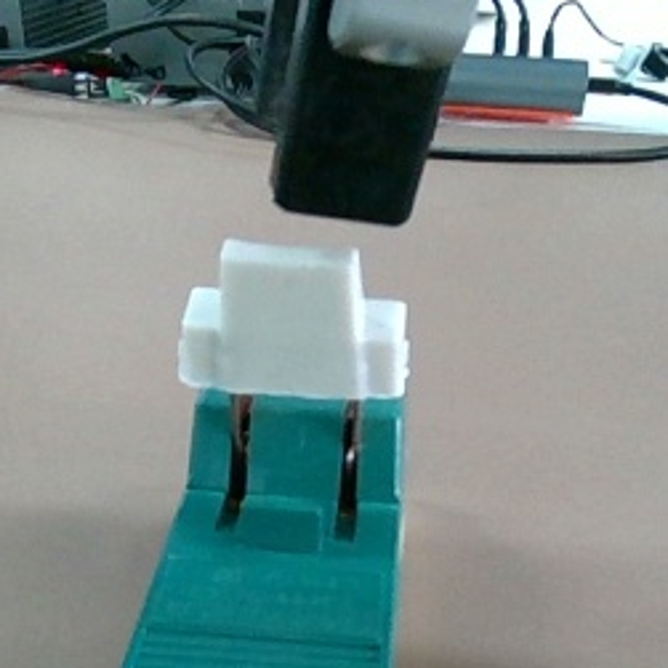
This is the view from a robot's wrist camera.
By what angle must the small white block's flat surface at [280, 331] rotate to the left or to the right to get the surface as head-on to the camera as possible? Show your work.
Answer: Normal (right, down, forward): (-0.06, 0.24, -0.97)
Result: turn it 7 degrees to the right
